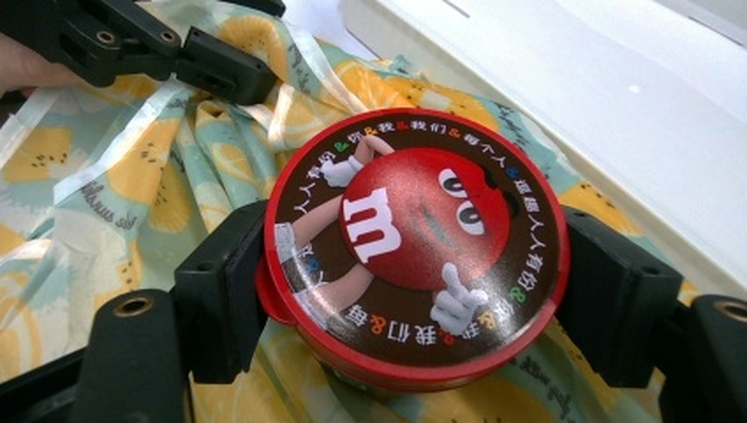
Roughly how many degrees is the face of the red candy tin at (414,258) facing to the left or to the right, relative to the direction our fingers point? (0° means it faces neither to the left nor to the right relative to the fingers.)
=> 0 degrees
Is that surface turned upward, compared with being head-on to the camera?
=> yes
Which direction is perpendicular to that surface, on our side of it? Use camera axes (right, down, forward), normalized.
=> [0.02, -0.44, -0.90]
